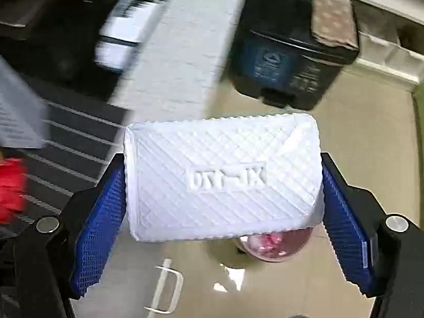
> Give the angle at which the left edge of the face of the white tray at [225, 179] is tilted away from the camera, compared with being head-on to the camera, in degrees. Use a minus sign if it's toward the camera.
-3
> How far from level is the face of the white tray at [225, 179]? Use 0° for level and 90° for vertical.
19 deg
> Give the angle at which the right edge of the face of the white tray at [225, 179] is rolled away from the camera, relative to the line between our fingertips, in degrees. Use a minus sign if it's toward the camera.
2
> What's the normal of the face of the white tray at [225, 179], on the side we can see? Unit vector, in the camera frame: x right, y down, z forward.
x=0.02, y=-0.05, z=-1.00
